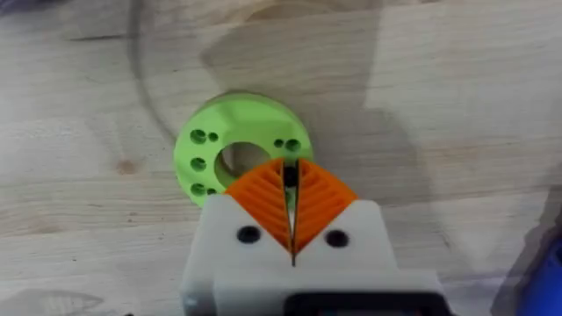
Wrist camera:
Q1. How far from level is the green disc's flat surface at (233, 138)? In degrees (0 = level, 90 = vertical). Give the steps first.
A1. Normal (right, down, forward): (0.00, 0.39, -0.92)
Up: (0.01, 0.46, -0.89)
Result: 4 degrees

